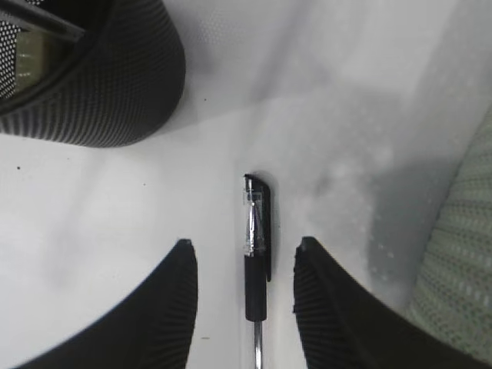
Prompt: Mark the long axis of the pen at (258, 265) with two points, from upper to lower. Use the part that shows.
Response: (260, 174) and (255, 368)

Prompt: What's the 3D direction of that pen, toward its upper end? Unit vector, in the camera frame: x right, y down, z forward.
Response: (0.02, -1.00, -0.03)

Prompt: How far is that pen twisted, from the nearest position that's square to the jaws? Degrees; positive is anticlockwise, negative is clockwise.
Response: -2

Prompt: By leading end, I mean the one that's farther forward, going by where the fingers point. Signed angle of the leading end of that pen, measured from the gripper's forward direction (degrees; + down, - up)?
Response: -65

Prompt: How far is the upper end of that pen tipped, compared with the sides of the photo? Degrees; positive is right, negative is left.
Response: 1

